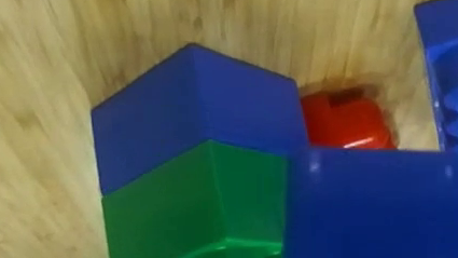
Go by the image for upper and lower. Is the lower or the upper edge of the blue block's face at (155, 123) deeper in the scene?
upper
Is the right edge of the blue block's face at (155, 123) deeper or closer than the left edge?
closer
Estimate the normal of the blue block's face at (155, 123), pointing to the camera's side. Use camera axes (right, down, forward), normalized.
x=-0.68, y=-0.17, z=-0.72
